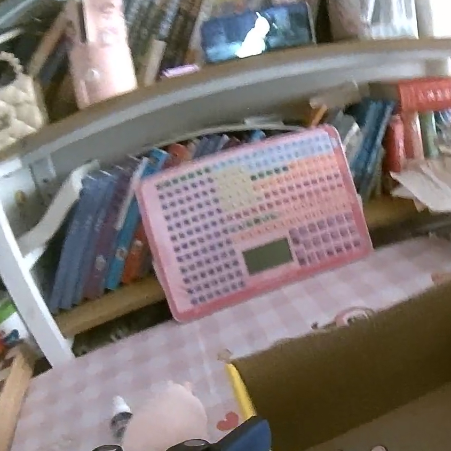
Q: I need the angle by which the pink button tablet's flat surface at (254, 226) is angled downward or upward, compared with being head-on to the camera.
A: 7° up
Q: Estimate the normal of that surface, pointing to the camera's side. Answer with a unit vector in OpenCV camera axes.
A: [0.01, -0.12, -0.99]
